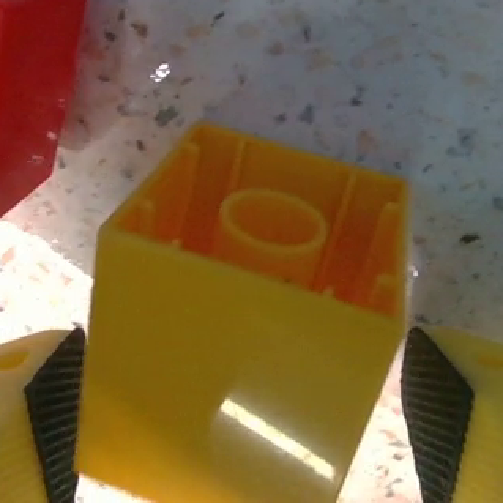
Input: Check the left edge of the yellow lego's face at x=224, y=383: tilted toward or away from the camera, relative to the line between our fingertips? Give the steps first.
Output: Normal (right, down, forward): [-0.23, 0.51, -0.83]
Line between the fingertips: [1.00, -0.01, 0.01]
Result: Away from the camera.
